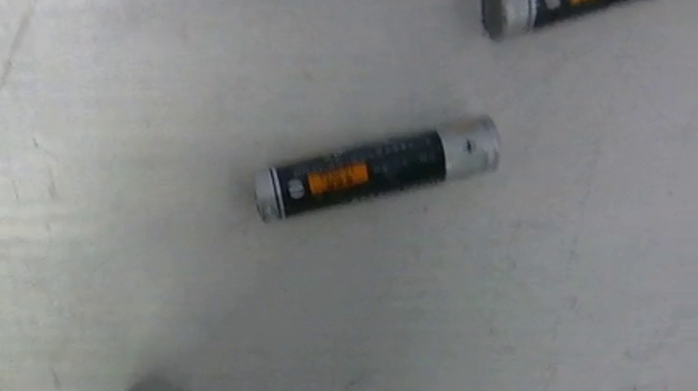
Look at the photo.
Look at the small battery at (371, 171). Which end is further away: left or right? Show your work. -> Ends: right (500, 142); left (255, 198)
Axis, left to right (right, down, forward): [0.96, -0.20, 0.18]
Result: right
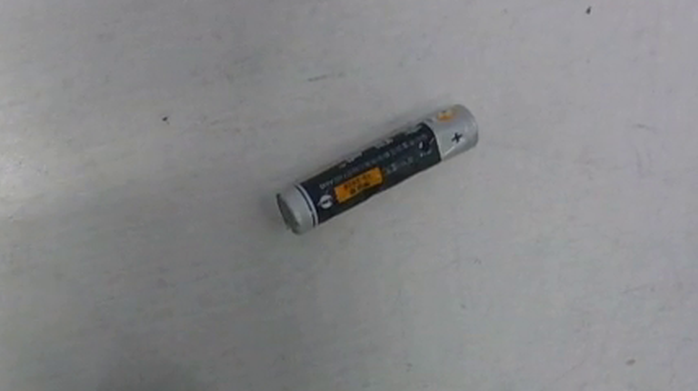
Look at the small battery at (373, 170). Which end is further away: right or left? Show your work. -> Ends: right (474, 117); left (283, 217)
Axis, left to right (right, down, forward): [0.85, -0.43, 0.30]
Result: right
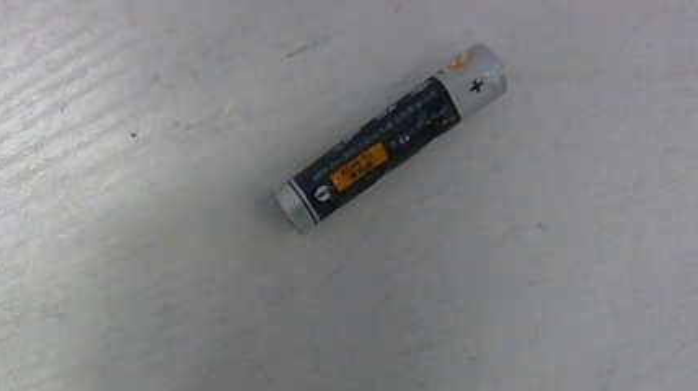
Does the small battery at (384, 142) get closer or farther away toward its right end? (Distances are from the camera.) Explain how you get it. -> Ends: right (500, 60); left (284, 213)
Axis, left to right (right, down, forward): [0.82, -0.56, 0.11]
Result: farther away
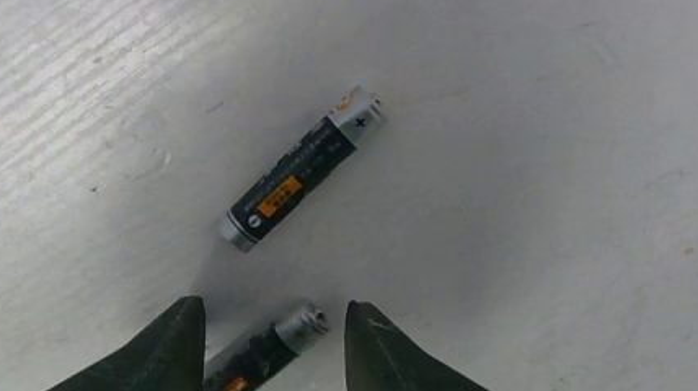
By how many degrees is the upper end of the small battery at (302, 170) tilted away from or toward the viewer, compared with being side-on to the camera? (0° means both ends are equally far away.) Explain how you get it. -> Ends: upper (375, 96); lower (230, 243)
Axis, lower to upper (right, down, forward): [0.71, -0.70, -0.10]
Result: toward by 7 degrees
